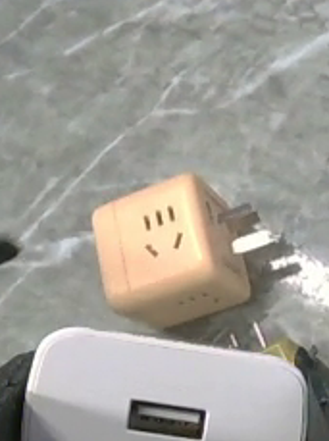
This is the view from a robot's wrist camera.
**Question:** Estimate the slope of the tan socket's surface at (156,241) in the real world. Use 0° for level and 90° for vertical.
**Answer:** 0 degrees

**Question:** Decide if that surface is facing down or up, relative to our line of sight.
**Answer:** Up

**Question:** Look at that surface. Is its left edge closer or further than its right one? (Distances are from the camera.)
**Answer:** Further

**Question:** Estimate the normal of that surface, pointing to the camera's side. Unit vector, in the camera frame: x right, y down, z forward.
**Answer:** (-0.43, -0.32, -0.85)

